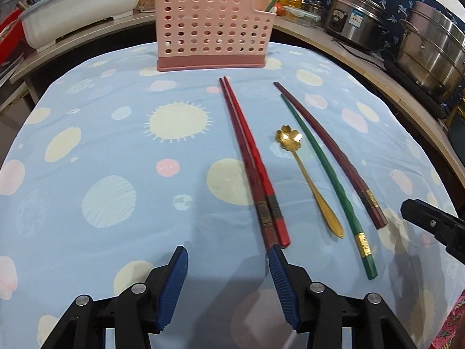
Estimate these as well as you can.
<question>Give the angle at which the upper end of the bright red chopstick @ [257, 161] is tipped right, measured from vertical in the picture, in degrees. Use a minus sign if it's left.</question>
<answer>-20</answer>
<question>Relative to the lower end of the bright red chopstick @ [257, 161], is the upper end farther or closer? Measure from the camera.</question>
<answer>Farther.</answer>
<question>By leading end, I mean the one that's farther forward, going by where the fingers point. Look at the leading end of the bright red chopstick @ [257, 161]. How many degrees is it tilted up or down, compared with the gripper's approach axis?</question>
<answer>Up by 43 degrees.</answer>
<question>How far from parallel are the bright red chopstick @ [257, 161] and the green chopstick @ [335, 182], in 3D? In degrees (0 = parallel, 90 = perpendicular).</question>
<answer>1 degree.</answer>
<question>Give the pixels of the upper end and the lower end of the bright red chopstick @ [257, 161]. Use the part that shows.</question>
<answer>[223, 77] and [286, 247]</answer>
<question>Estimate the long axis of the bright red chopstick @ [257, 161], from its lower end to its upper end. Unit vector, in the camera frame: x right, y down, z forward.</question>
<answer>x=-0.20, y=-0.78, z=0.59</answer>
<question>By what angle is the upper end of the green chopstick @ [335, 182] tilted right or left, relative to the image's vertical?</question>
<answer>Left by 26 degrees.</answer>
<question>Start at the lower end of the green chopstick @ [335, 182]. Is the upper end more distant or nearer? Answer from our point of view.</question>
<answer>More distant.</answer>
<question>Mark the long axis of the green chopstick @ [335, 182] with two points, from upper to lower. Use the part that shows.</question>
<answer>[281, 94] and [373, 278]</answer>
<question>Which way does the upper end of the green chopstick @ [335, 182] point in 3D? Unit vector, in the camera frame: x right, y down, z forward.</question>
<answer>x=-0.19, y=-0.78, z=0.59</answer>
